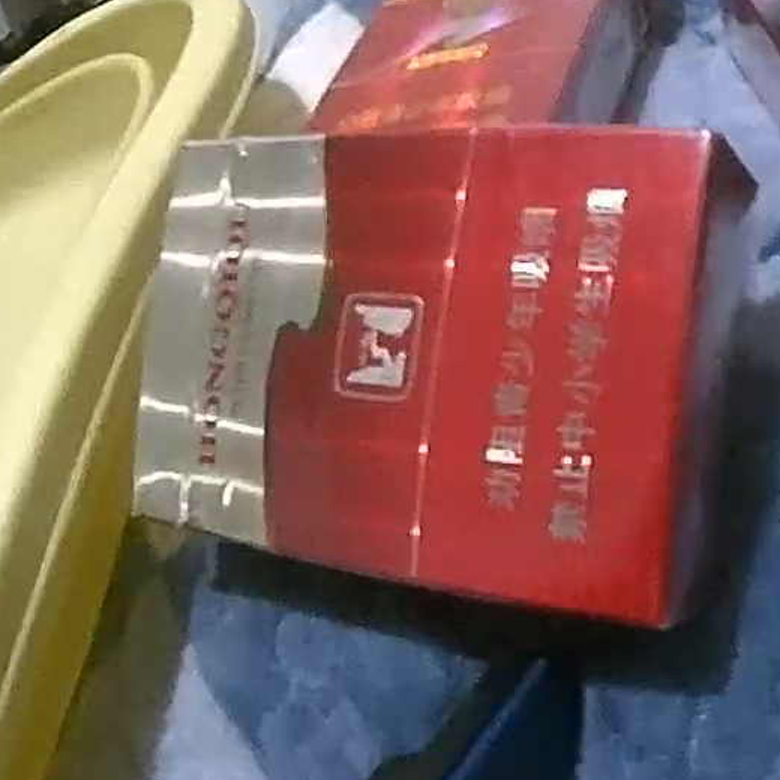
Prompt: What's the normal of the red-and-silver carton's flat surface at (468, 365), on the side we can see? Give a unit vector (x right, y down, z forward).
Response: [-0.57, -0.09, -0.82]

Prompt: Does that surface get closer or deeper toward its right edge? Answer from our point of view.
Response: Closer.

